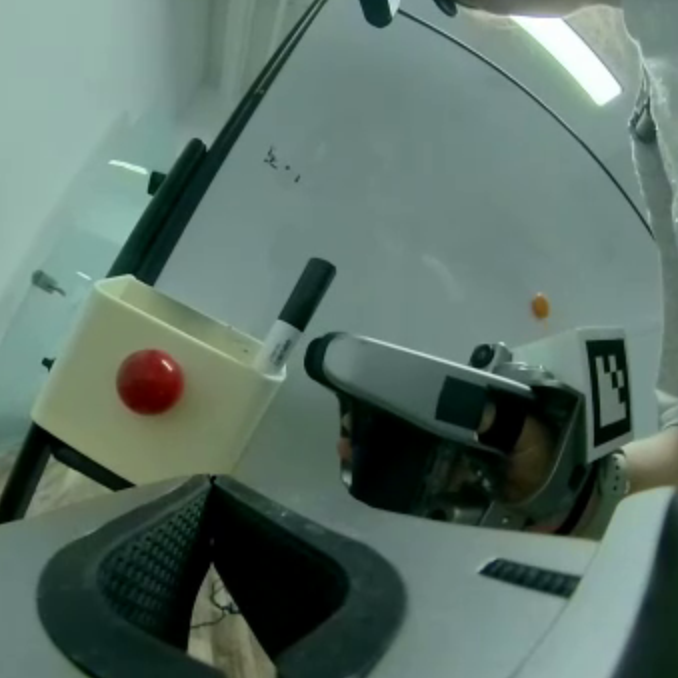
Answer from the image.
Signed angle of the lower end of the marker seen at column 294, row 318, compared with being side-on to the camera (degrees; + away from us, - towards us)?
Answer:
-15
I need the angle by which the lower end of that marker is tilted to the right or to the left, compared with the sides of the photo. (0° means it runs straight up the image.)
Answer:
31° to the left
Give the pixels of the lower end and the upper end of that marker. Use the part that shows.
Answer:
column 261, row 371 and column 327, row 262
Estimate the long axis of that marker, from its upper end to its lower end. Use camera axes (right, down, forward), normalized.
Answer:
(-0.47, 0.84, -0.26)
